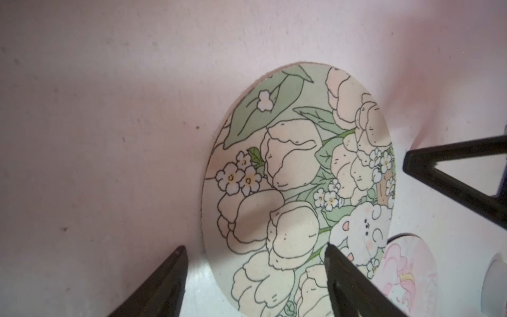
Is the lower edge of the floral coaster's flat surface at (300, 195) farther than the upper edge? yep
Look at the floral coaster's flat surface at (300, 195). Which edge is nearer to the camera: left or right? left
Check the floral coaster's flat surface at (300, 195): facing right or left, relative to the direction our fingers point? right
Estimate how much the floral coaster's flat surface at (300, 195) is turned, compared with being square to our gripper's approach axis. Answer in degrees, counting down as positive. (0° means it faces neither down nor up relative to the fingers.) -22
